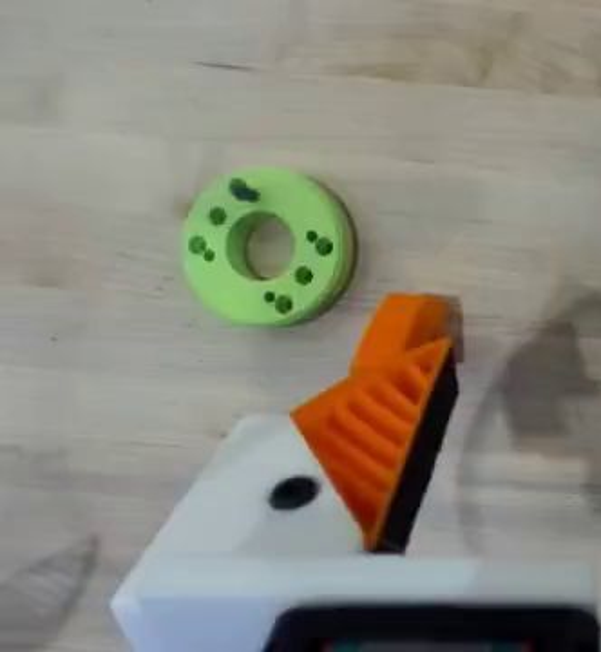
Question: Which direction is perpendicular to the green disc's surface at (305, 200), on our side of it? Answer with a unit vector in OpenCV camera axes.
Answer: x=-0.40, y=-0.01, z=-0.92

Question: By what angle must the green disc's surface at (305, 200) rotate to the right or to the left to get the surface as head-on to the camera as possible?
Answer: Turn it 23 degrees right.

